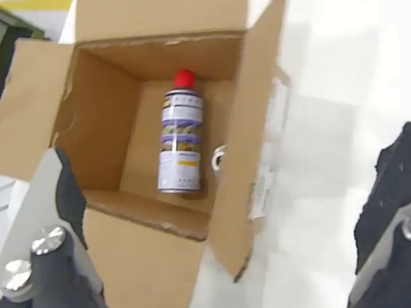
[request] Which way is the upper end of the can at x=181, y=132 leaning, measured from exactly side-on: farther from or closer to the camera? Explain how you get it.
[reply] Ends: upper x=183, y=70; lower x=179, y=194
Axis, lower to upper (right, down, forward): x=0.01, y=-0.99, z=0.14
Result: farther from the camera
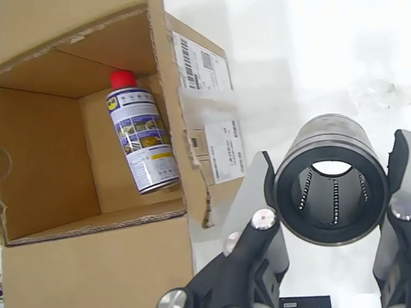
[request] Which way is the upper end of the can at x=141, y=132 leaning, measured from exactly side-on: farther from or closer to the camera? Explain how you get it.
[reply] Ends: upper x=119, y=71; lower x=163, y=188
Axis, lower to upper (right, down, forward): x=-0.34, y=-0.93, z=0.17
Result: farther from the camera
